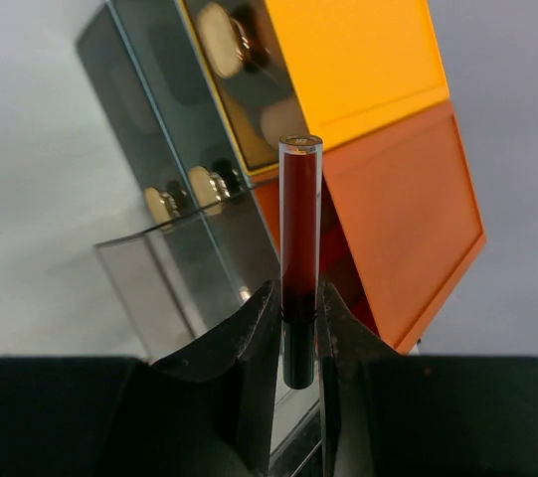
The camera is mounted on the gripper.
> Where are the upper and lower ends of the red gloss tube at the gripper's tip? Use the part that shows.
(301,135) and (298,388)
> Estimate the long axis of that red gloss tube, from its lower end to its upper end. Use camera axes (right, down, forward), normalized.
[-0.03, -0.88, -0.48]
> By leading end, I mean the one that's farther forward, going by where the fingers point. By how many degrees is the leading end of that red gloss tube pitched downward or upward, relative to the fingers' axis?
69° upward
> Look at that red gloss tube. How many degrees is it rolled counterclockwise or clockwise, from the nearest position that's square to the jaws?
2° clockwise
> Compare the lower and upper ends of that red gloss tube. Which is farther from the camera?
the lower end
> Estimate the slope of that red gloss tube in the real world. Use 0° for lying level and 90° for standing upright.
25°
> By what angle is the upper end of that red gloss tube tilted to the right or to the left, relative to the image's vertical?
1° to the right
